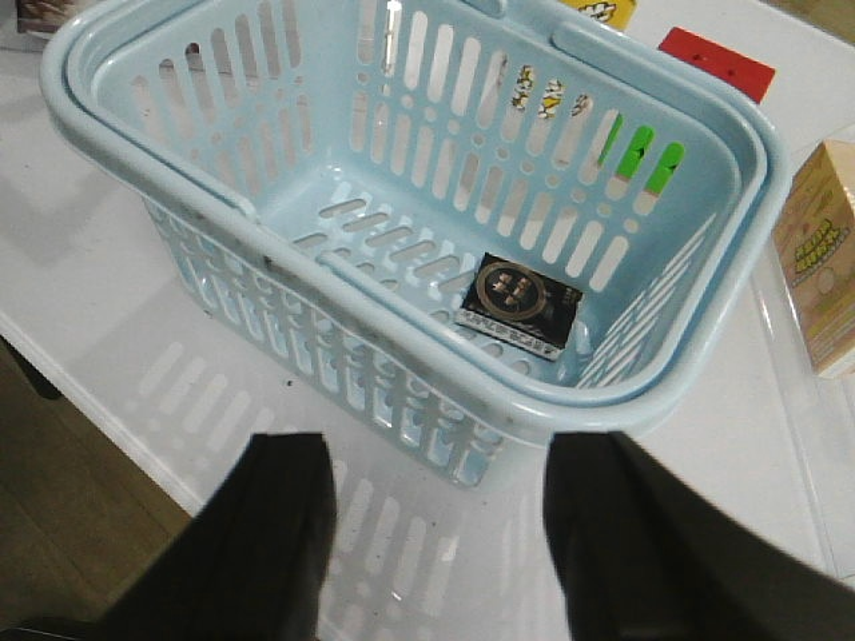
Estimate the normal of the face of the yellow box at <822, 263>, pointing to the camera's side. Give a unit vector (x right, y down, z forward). (-0.99, -0.11, -0.10)
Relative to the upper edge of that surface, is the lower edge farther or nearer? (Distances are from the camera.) Nearer
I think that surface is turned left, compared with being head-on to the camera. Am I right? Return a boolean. True
